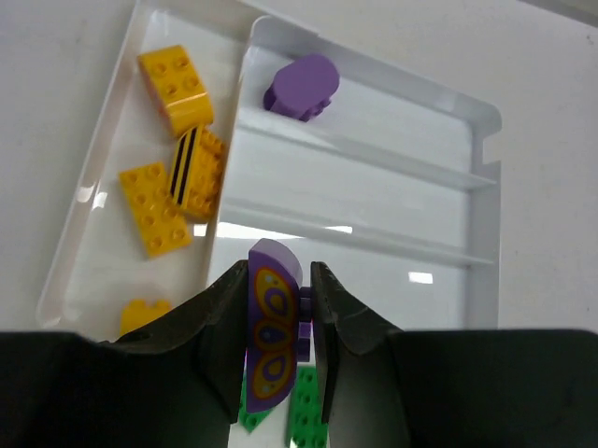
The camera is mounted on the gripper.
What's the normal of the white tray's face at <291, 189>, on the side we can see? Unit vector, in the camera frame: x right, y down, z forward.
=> x=0.33, y=-0.15, z=-0.93
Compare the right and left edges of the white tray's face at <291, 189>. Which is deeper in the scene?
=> Right.
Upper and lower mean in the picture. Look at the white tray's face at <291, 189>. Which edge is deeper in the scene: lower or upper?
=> Upper.
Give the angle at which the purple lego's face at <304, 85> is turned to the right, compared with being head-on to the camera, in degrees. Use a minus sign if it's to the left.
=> 23
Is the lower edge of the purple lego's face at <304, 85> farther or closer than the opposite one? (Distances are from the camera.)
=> Closer.
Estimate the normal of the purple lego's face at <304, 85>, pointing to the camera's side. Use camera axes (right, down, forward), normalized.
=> x=0.35, y=-0.10, z=-0.93
